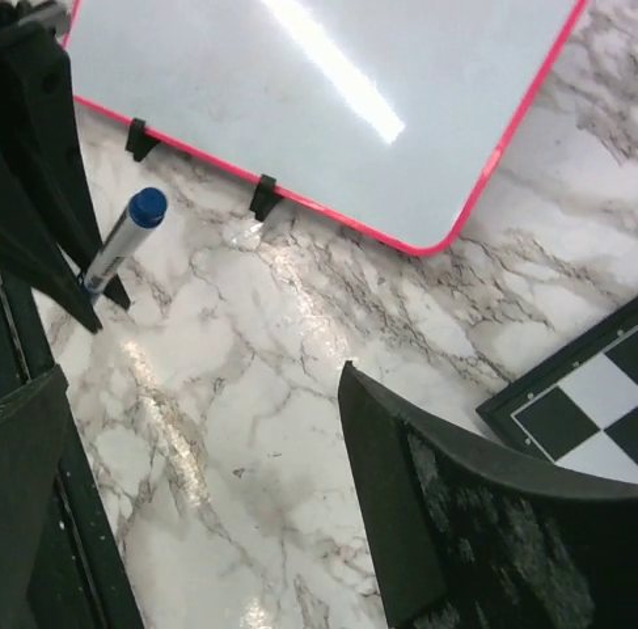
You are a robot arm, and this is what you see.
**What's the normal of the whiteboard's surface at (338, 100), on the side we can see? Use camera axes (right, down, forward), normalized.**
x=-0.30, y=0.06, z=-0.95

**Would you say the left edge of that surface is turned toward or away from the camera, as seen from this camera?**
Away

